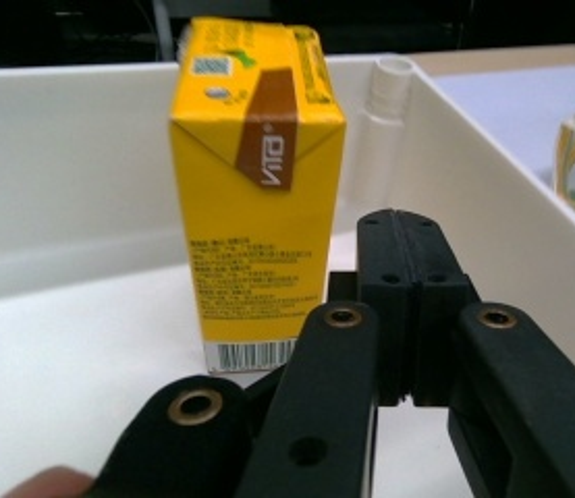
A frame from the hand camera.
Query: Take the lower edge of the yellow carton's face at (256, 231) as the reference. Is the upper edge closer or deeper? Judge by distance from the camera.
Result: closer
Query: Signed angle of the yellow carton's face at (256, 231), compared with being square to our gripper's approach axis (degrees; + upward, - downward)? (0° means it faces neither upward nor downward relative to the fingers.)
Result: -24
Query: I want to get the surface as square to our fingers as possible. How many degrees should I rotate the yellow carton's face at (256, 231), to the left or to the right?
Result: turn it left by 10 degrees
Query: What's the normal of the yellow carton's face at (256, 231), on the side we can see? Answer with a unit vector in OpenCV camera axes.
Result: x=0.03, y=0.66, z=-0.75
